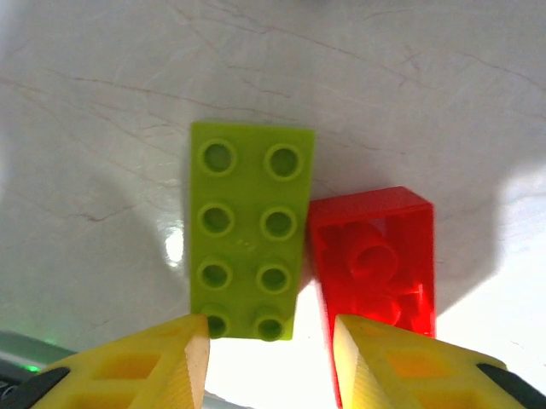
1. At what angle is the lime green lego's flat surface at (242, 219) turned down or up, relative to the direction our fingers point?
9° up
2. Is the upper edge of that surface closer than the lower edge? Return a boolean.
true
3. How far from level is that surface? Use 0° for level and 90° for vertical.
1°
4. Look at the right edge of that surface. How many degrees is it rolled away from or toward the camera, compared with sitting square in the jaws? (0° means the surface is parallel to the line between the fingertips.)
0°
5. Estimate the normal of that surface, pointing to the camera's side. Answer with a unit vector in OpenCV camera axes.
[0.02, 0.29, -0.96]
